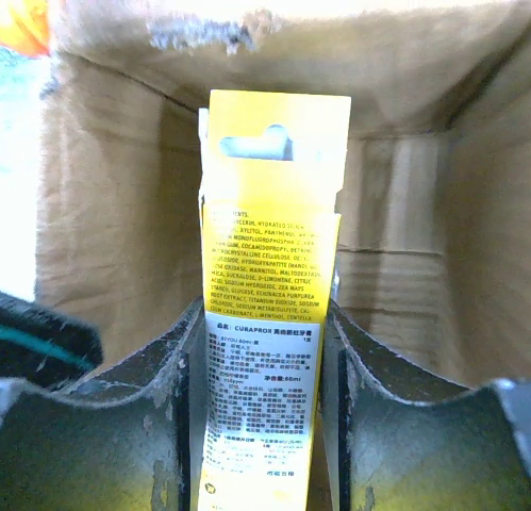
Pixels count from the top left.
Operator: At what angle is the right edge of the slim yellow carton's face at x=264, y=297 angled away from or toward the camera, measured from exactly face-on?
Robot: toward by 5 degrees
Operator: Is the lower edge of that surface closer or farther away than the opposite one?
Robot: farther away
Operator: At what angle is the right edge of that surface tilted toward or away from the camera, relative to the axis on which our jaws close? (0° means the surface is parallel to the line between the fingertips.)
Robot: toward by 4 degrees
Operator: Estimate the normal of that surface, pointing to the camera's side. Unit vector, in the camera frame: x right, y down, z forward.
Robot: [-0.07, 0.19, -0.98]
